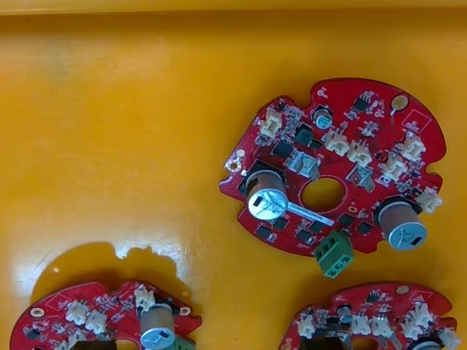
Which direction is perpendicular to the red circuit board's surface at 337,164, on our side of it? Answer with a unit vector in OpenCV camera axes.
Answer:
[0.03, 0.56, -0.83]
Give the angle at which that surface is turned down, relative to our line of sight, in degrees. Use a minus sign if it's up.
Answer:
34
